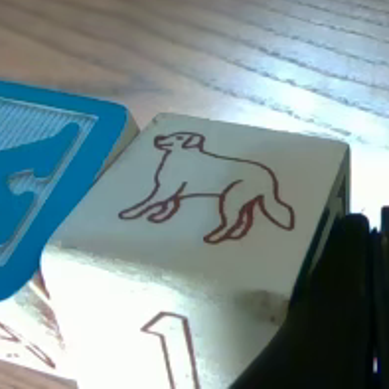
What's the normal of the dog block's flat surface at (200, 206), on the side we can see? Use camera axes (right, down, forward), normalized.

(-0.13, -0.73, -0.67)

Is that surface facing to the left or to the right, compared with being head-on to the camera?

to the left

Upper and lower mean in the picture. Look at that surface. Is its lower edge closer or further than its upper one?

closer

